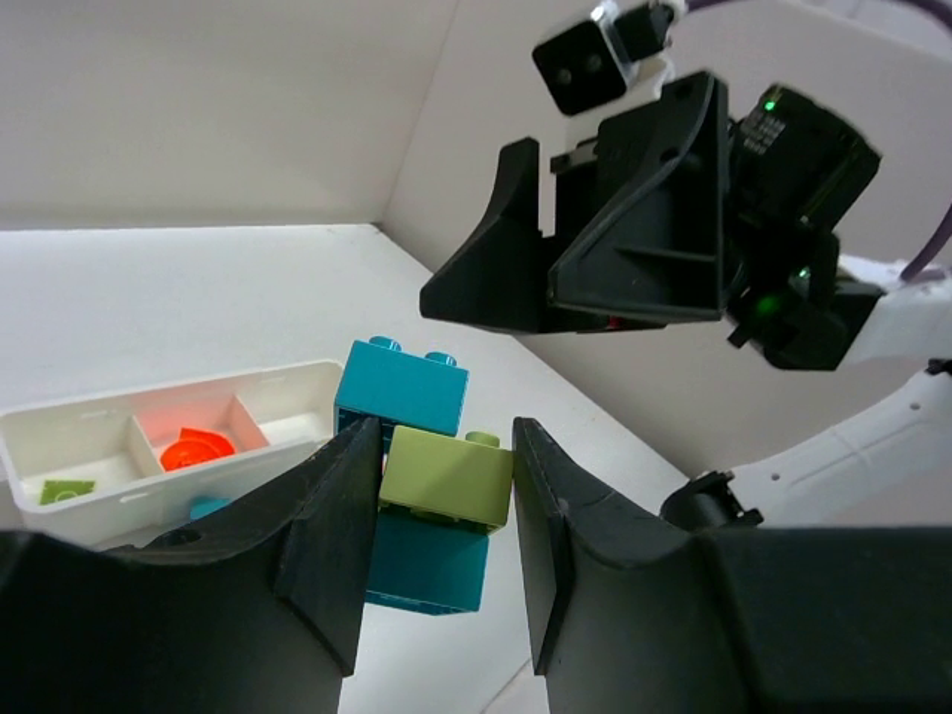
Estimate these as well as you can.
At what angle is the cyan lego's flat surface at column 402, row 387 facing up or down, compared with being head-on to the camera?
20 degrees up
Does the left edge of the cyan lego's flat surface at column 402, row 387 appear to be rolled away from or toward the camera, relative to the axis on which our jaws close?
Toward the camera
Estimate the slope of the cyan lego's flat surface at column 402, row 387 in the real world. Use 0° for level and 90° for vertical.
34 degrees
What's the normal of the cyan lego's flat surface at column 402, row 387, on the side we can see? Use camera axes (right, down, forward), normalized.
x=0.23, y=-0.39, z=-0.89
